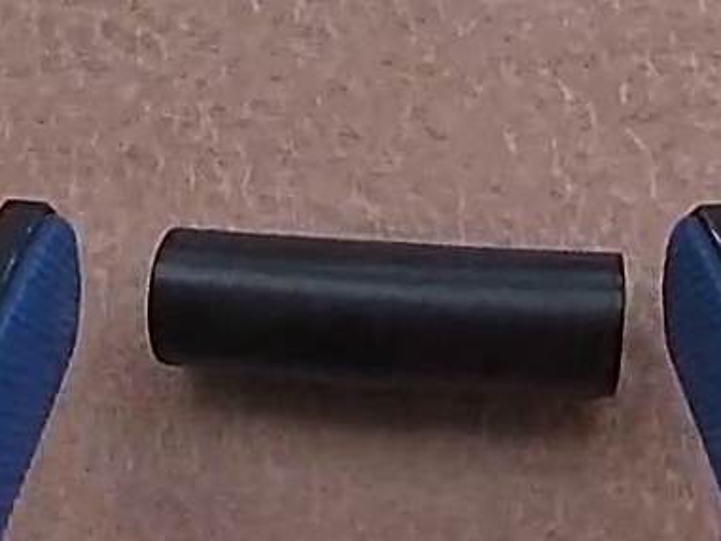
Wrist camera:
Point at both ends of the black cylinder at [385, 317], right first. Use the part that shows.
[623, 328] and [149, 294]
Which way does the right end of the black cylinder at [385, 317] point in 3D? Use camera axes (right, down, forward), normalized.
(0.99, 0.07, -0.13)
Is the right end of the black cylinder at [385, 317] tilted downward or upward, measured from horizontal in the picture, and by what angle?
4° downward
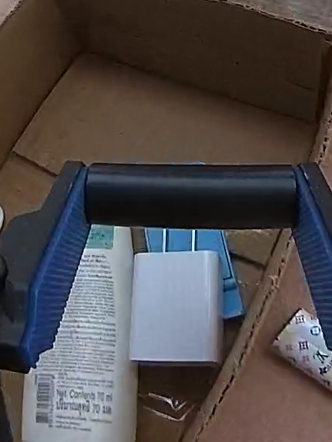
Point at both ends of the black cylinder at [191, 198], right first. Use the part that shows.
[298, 198] and [84, 193]
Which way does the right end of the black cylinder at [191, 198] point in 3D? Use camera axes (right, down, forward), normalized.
(1.00, 0.03, -0.07)
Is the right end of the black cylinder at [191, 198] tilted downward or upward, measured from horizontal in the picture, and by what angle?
1° downward
